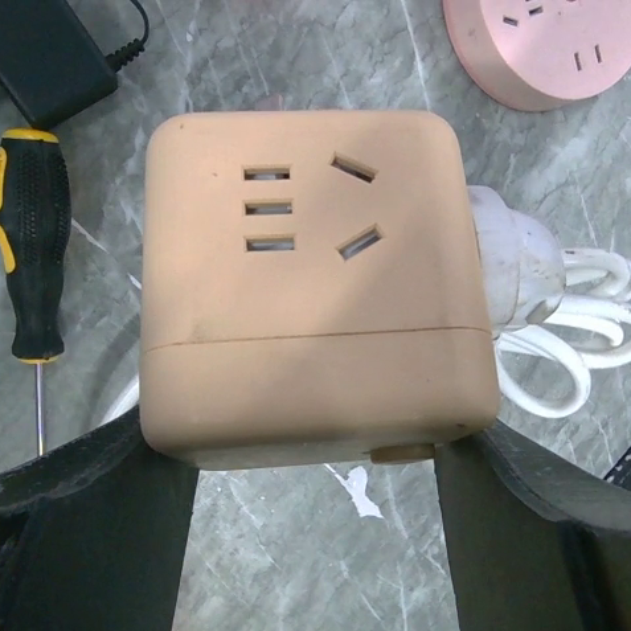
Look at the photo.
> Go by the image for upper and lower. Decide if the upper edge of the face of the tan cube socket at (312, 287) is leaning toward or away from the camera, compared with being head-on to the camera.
Away from the camera.
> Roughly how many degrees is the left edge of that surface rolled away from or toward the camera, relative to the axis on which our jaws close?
Toward the camera by 5°.
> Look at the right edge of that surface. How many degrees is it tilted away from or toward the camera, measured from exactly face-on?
Away from the camera by 2°.
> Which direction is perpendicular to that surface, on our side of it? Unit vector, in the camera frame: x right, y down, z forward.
(0.04, -0.29, -0.96)
